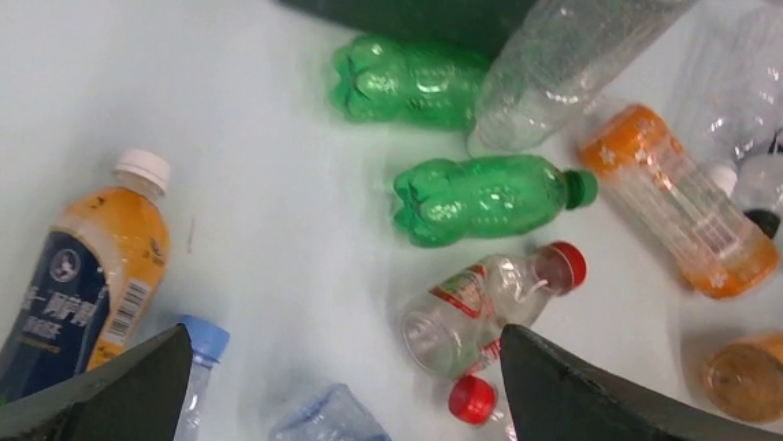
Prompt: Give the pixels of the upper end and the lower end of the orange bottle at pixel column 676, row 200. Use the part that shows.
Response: column 609, row 119 and column 749, row 288

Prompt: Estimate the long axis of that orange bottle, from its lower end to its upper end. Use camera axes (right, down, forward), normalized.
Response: x=-0.66, y=-0.75, z=-0.04

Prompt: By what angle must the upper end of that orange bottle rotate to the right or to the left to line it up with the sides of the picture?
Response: turn it right by 40°

